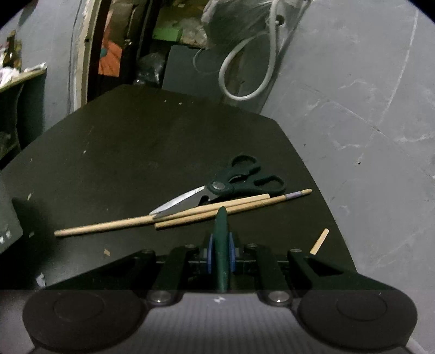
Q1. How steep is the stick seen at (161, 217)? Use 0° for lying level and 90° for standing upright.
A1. 2°

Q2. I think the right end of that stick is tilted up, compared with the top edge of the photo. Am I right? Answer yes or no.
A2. yes

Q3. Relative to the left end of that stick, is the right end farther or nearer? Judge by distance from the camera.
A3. farther

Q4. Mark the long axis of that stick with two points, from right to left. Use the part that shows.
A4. (269, 195) and (54, 235)

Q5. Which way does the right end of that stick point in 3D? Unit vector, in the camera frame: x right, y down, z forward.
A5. [0.87, -0.11, 0.49]

